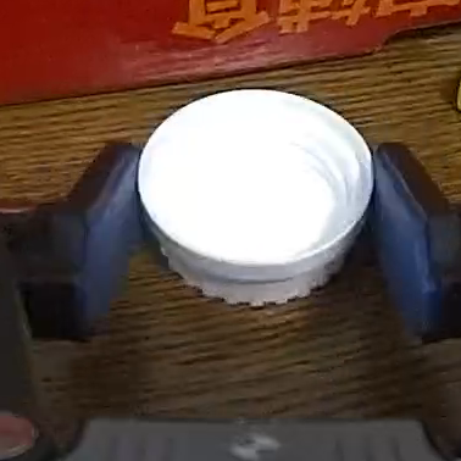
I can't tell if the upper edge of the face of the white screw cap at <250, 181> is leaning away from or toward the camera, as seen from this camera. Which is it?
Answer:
away
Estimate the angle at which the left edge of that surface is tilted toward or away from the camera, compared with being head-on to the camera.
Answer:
3 deg toward
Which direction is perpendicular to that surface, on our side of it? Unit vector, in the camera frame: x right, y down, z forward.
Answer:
(0.02, -0.55, -0.84)
